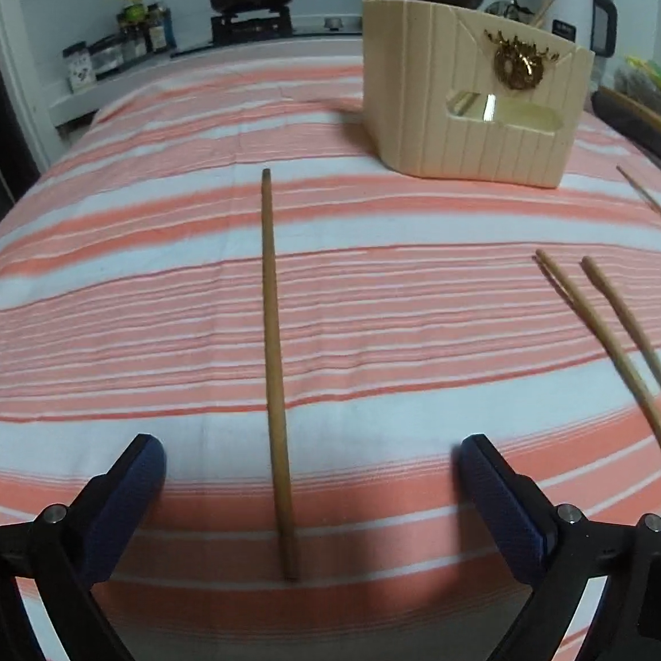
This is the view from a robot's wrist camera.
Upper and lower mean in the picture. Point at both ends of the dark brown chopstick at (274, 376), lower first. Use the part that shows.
(291, 581) and (266, 168)

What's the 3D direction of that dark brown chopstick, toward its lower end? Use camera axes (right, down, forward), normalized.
x=0.14, y=0.79, z=-0.60

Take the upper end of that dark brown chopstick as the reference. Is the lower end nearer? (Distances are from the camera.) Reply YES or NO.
YES

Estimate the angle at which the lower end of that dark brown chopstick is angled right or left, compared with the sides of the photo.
Right by 3 deg

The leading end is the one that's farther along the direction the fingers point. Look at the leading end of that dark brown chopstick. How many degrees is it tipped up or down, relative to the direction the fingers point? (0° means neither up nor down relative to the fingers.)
Up by 38 deg

